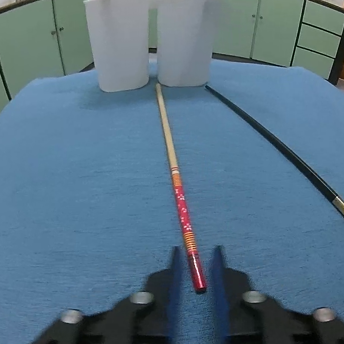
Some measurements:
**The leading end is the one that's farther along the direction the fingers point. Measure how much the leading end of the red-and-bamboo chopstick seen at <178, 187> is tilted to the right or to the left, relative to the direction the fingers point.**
14 degrees to the left.

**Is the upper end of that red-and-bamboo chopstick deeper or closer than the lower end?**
Deeper.

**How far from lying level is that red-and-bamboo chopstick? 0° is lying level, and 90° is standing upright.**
0 degrees.

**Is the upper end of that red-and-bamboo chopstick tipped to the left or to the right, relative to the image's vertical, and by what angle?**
12 degrees to the left.

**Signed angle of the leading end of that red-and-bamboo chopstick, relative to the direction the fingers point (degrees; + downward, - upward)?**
-36

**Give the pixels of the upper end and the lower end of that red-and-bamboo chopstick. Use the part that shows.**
<157, 83> and <201, 292>

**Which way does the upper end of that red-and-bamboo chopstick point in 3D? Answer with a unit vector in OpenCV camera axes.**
(-0.14, -0.70, 0.70)

